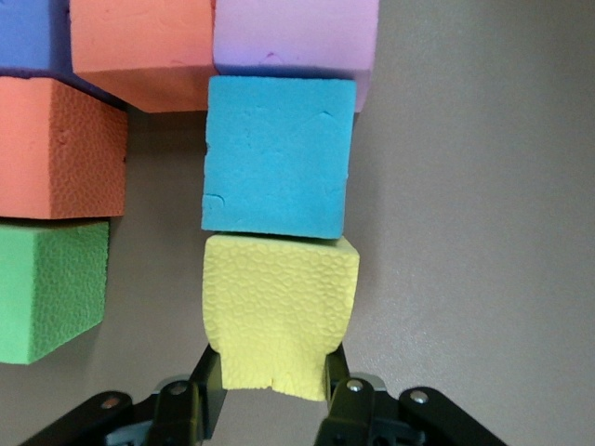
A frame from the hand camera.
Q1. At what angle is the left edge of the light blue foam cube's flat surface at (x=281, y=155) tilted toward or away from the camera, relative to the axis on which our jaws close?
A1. away by 5 degrees

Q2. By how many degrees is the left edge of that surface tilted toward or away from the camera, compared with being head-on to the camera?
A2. away by 8 degrees

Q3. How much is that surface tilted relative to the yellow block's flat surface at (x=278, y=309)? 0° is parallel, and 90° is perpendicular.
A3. 5 degrees

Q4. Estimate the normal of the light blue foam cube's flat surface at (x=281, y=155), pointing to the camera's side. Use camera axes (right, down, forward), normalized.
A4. [-0.09, 0.01, -1.00]

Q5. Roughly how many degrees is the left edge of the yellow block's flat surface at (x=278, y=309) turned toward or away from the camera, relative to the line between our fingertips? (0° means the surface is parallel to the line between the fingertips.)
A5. away by 4 degrees

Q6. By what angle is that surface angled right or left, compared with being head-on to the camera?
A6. left by 7 degrees

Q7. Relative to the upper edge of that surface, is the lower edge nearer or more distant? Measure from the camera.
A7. more distant

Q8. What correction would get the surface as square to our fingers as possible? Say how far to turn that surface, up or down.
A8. 0 degrees

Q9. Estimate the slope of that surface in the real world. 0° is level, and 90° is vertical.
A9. 5 degrees

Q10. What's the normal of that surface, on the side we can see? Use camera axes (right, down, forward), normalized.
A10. [-0.07, 0.10, -0.99]

